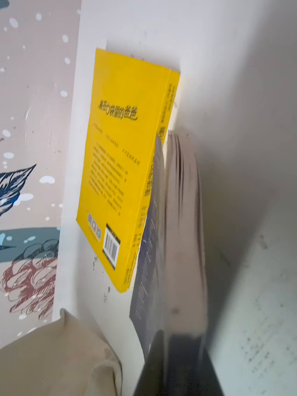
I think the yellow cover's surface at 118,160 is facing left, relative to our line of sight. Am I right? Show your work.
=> Normal (right, down, forward): [-0.82, 0.05, -0.56]
Result: Yes.
